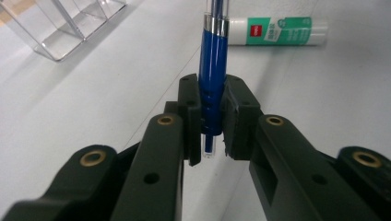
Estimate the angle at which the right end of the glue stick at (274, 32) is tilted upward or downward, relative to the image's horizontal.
0°
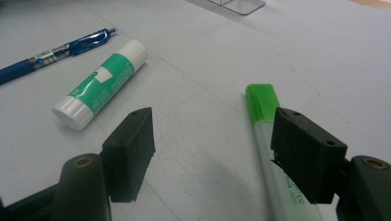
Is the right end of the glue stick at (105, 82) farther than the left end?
yep
